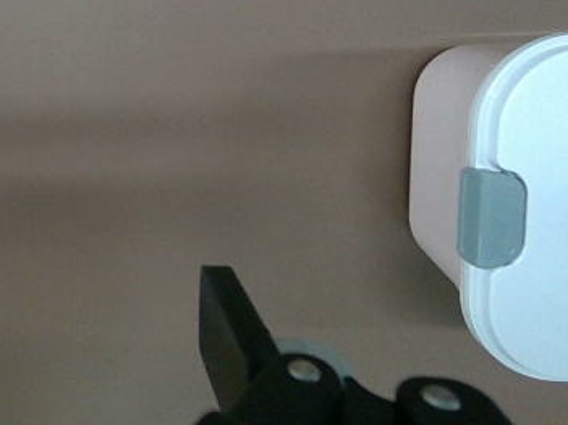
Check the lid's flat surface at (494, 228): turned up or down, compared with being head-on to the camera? Down
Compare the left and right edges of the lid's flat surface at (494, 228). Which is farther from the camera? The right edge
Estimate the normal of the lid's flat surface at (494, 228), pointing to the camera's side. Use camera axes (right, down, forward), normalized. x=0.32, y=0.37, z=-0.88
